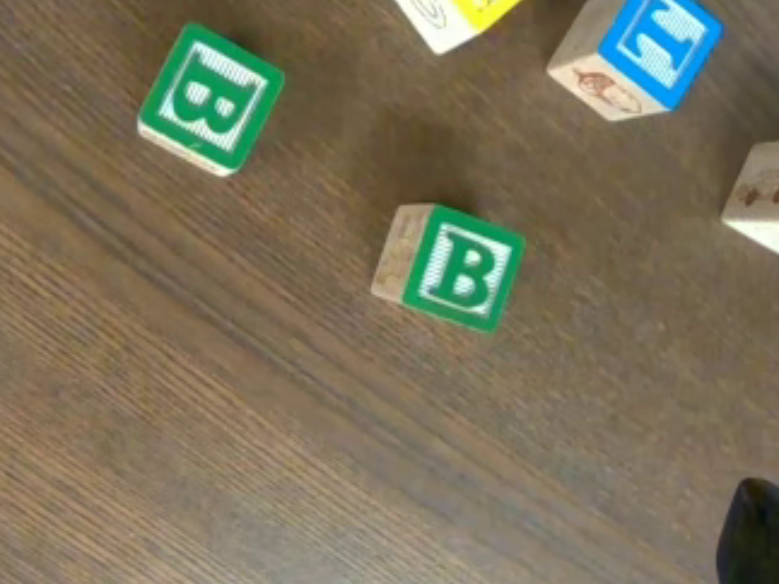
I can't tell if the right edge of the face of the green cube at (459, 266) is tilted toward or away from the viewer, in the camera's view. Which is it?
away
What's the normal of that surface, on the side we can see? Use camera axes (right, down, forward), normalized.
(0.27, 0.11, -0.96)
